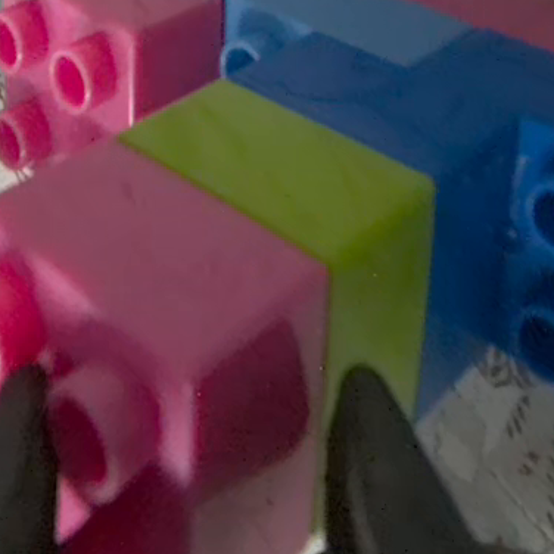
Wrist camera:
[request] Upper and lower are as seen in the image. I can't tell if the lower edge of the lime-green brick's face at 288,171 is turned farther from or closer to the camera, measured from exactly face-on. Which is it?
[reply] closer to the camera
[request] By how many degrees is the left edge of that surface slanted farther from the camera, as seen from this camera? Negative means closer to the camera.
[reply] -6
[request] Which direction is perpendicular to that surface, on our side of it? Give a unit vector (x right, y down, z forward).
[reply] (0.06, -0.79, -0.61)
